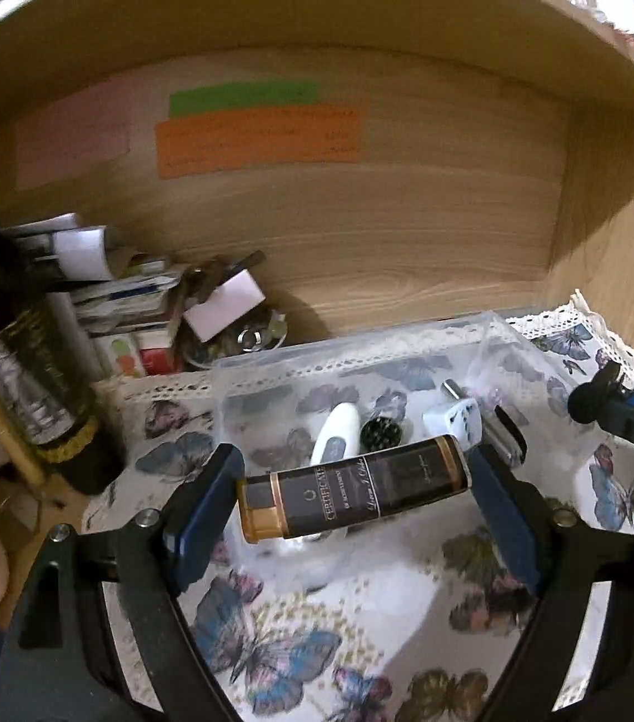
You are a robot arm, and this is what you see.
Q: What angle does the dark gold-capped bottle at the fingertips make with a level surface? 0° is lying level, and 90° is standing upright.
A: 4 degrees
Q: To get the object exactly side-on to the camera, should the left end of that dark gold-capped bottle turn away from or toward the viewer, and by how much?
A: turn it away from the viewer by 7 degrees
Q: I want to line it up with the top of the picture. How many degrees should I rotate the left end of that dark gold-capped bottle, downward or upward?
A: turn it upward by 14 degrees
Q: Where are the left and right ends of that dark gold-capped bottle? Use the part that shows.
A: <240, 515> and <465, 459>
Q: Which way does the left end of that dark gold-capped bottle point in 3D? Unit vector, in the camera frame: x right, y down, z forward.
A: (-0.98, 0.19, -0.08)
